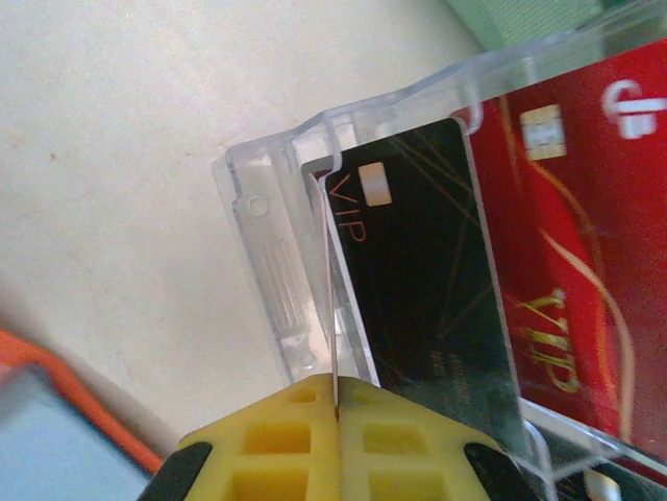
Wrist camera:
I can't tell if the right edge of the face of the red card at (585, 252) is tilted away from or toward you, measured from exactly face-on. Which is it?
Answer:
Toward me.
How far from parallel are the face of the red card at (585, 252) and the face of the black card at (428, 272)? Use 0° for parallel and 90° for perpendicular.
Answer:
6 deg.
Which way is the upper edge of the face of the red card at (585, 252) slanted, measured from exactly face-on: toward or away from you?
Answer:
Toward me.
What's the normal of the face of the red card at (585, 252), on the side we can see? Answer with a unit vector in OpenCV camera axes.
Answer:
(-0.78, 0.35, -0.53)
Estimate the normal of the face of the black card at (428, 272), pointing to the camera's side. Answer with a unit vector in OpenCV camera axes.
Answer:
(-0.72, 0.32, -0.62)
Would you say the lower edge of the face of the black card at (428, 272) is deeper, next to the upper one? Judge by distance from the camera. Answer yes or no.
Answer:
Yes.
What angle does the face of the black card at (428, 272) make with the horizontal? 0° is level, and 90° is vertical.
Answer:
61 deg.
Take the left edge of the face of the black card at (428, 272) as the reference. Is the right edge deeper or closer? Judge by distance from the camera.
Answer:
Closer.
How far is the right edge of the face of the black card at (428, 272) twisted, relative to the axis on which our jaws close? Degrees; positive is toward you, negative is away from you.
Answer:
46
